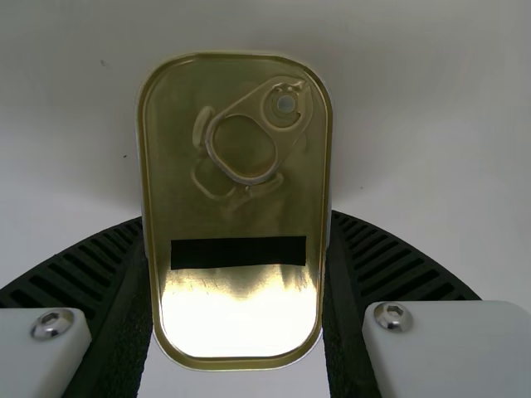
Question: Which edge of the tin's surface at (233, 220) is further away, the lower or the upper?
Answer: the lower edge

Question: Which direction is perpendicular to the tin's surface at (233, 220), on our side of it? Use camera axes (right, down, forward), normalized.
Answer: [0.07, 0.16, -0.98]

